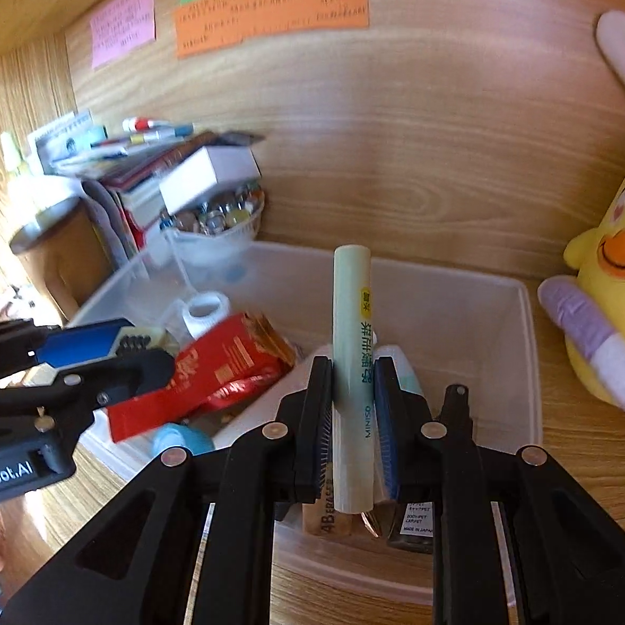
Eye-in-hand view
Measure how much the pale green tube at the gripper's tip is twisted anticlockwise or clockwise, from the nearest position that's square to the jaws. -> 0 degrees
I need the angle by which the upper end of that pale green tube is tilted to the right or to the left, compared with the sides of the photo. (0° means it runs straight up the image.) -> 0 degrees
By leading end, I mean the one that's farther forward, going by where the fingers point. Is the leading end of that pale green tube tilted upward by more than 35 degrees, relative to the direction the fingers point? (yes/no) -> yes
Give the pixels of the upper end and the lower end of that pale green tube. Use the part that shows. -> (352, 245) and (353, 513)
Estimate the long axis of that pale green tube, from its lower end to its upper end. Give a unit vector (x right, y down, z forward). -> [0.02, -0.98, 0.20]
